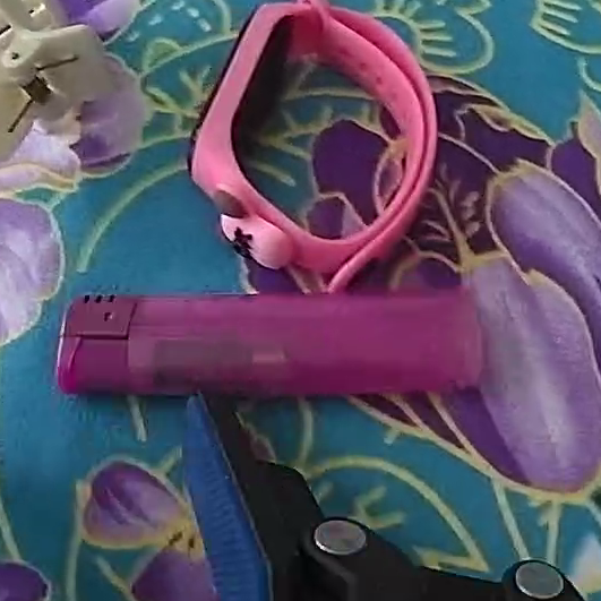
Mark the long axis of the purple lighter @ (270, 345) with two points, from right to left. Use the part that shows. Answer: (481, 340) and (56, 342)
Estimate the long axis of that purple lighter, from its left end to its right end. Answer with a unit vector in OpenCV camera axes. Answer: x=1.00, y=-0.01, z=0.06
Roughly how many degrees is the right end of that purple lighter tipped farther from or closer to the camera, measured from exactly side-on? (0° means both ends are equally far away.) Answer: 1 deg farther from the camera
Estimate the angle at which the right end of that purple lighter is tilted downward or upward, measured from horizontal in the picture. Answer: 0 deg
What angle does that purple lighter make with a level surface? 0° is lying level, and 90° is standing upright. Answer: 4 deg
